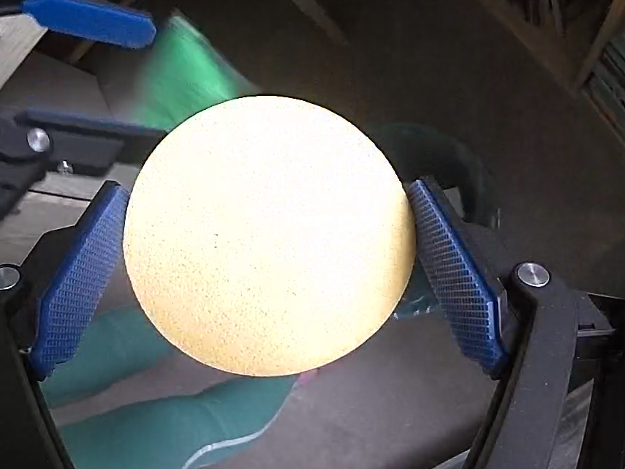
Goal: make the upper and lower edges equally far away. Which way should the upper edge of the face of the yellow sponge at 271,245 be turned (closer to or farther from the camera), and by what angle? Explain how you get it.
Normal (right, down, forward): x=0.10, y=-0.15, z=-0.98
Result: turn it 7° closer to the camera

